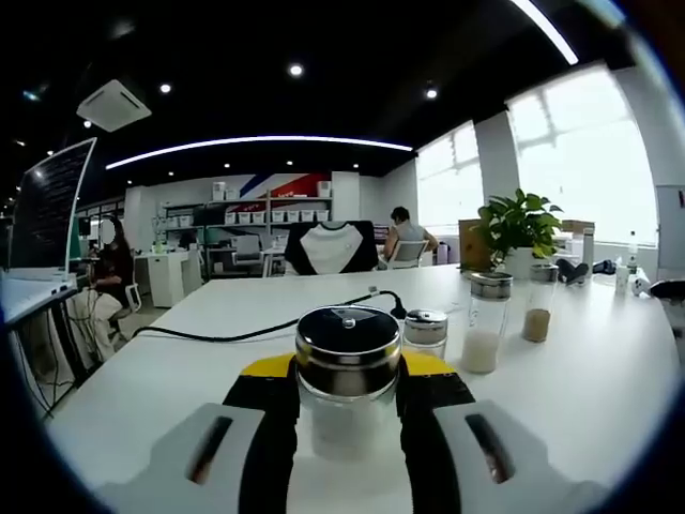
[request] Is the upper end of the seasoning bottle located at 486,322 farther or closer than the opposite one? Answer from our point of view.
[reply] Closer
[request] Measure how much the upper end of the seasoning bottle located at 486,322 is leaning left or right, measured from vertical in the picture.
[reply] 10° right
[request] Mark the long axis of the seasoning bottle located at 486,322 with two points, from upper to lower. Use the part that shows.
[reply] 493,272 and 474,372
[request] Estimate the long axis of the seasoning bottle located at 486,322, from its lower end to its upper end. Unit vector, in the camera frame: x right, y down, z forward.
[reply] (0.00, -0.99, -0.10)
